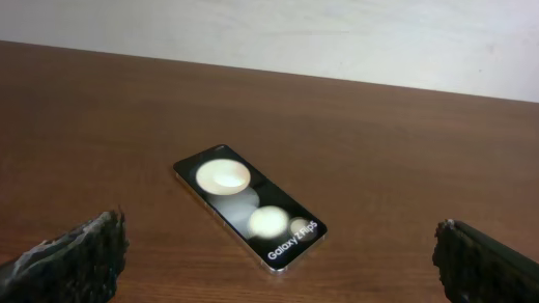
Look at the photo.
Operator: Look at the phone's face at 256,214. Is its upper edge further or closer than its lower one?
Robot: Further.
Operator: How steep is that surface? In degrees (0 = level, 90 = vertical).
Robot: 1°.
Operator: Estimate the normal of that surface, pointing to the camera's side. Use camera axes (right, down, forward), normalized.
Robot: x=0.09, y=-0.78, z=-0.62
